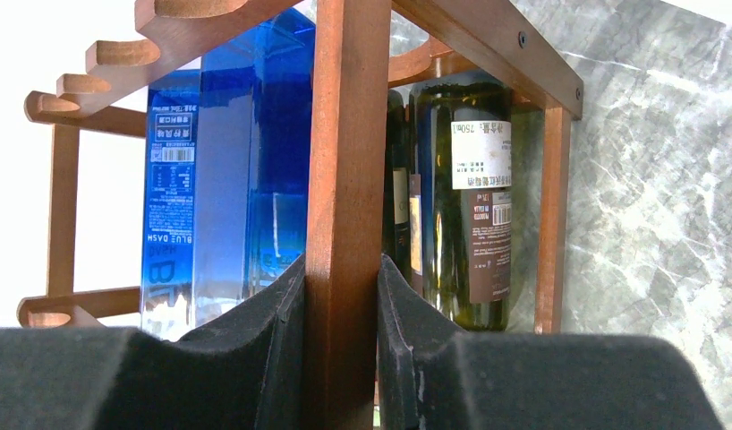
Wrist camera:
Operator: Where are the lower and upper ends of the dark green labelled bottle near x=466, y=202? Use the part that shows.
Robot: x=472, y=330 and x=460, y=72
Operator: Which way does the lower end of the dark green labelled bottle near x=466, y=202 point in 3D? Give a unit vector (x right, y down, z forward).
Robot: [0.06, 1.00, 0.07]
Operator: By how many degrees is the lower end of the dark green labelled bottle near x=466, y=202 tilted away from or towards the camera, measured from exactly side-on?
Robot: 3 degrees away from the camera
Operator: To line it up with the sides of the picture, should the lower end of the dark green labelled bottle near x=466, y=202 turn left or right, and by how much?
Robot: turn it 3 degrees left
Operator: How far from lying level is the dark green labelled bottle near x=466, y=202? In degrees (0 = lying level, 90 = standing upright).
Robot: 7 degrees
